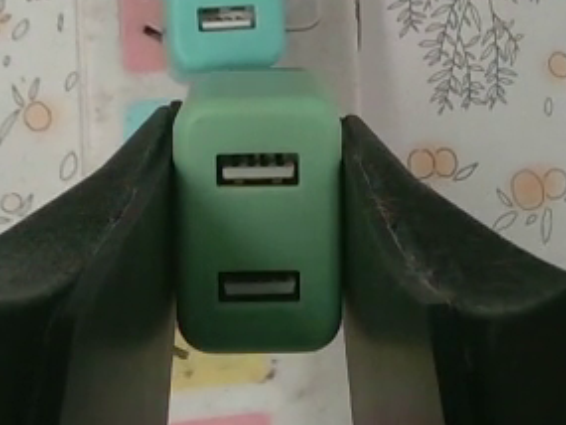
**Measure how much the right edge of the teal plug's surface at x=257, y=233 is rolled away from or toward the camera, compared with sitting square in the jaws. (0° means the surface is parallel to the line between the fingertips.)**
away by 1°

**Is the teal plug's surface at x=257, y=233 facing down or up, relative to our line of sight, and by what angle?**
down by 15°

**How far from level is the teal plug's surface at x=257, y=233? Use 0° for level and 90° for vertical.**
10°

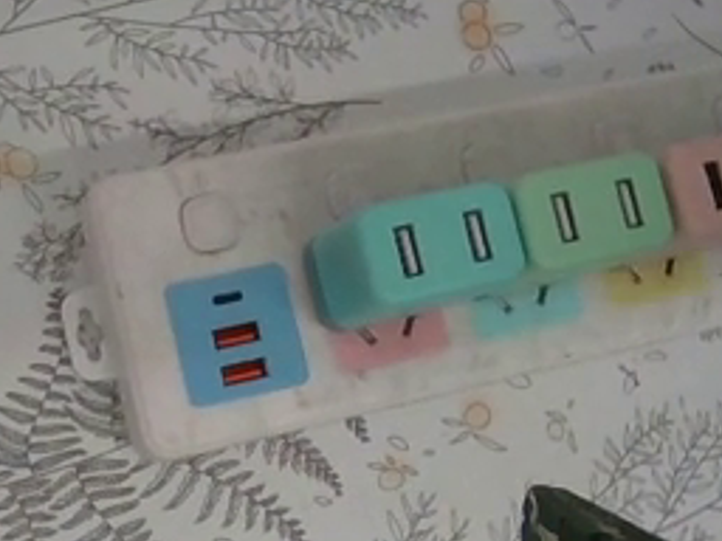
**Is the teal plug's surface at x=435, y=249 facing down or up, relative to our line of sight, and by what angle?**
up by 7°

